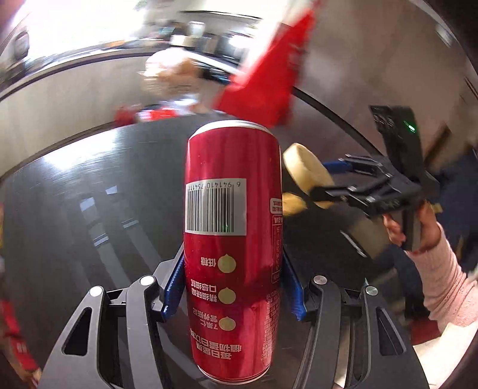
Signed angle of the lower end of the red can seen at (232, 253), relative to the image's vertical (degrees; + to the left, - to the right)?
0

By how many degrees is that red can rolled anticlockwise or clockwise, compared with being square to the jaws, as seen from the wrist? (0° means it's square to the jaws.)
0°

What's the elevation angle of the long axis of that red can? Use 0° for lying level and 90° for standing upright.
34°

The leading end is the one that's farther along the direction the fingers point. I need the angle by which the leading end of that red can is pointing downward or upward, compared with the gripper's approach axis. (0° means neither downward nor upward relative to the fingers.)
upward by 70°

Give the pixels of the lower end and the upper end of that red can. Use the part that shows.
(233, 383) and (233, 120)

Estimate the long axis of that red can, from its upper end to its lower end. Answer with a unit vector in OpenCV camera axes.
x=0.00, y=0.99, z=-0.13

